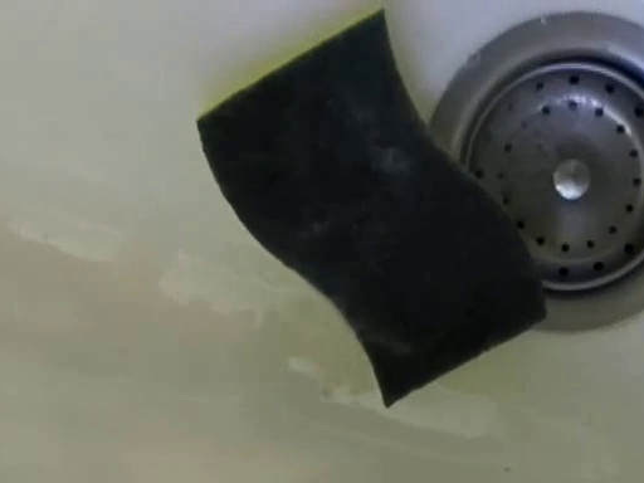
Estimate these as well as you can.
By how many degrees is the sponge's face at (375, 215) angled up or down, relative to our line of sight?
7 degrees down

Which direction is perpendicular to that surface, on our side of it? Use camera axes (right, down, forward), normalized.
(-0.02, 0.16, -0.99)

